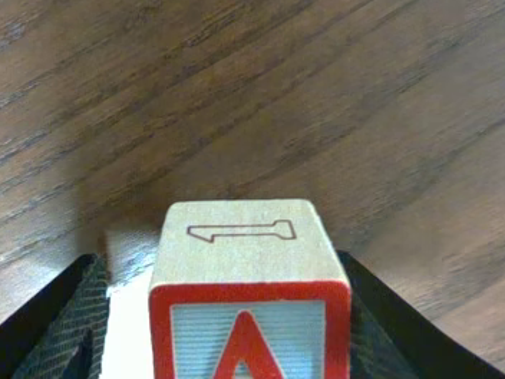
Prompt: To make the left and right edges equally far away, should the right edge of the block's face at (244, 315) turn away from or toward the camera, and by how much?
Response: Turn it 5° toward the camera

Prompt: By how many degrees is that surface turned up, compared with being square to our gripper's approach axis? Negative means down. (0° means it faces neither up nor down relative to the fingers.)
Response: 18

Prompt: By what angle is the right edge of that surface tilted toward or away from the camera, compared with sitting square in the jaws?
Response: 1° away

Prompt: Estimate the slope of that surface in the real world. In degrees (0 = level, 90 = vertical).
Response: 7°

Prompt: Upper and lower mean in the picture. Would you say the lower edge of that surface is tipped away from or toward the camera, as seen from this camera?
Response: Away

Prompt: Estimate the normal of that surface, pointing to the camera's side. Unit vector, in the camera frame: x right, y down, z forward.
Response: x=0.11, y=0.26, z=-0.96

